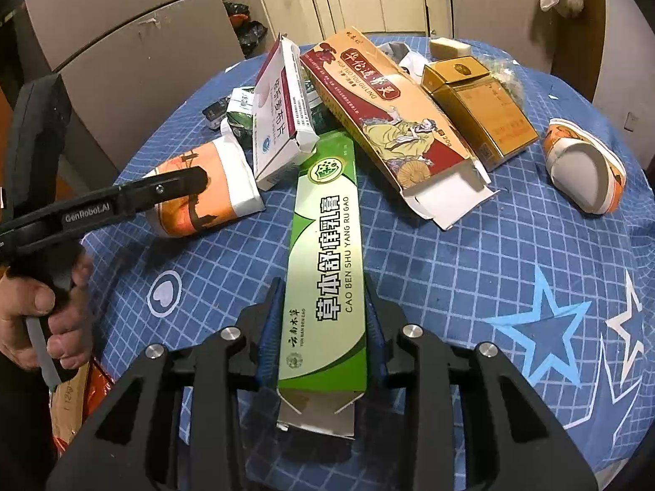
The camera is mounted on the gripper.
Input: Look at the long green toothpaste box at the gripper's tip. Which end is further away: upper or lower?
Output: Upper
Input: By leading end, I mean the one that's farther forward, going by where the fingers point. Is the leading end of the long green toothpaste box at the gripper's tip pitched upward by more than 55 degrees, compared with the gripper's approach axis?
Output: No
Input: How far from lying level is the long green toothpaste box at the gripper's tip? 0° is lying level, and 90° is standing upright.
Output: 0 degrees
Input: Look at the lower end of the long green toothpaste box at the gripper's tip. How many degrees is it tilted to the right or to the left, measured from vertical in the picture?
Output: 2 degrees left
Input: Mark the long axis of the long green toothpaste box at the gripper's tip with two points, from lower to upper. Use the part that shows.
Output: 317,437 and 329,131
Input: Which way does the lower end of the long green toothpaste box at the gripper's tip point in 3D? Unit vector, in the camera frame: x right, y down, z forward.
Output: [-0.03, 0.86, -0.50]
